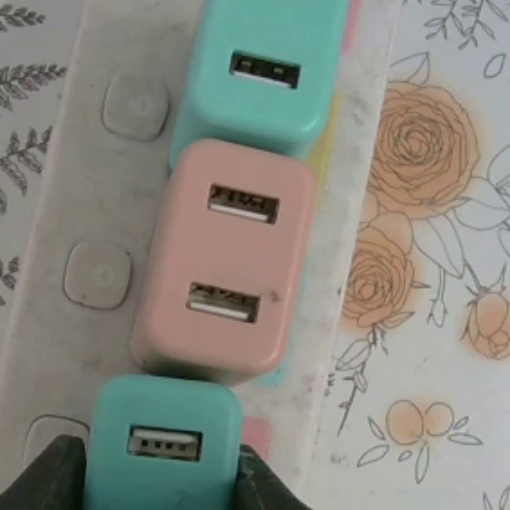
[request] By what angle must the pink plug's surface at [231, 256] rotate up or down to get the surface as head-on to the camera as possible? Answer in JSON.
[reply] {"turn": "down", "degrees": 14}
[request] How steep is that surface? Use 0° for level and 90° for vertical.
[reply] 3°
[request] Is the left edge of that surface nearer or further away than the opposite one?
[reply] nearer
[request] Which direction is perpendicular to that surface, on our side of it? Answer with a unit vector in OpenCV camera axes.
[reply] (0.19, -0.24, -0.95)
